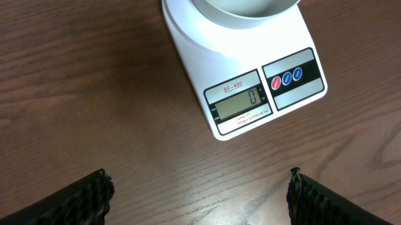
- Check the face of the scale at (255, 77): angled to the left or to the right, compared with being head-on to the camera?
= to the right
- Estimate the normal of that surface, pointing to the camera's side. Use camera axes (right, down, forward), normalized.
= [0.14, 0.02, -0.99]
